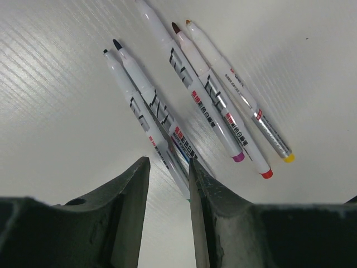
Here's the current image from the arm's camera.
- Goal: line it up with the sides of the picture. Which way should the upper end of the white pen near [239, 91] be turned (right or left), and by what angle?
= turn it right by 37 deg
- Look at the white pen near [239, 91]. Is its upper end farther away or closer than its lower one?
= closer
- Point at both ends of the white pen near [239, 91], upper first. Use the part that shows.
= [186, 20] and [291, 162]
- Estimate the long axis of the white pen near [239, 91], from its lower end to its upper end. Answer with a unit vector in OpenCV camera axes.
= [-0.65, -0.71, -0.28]
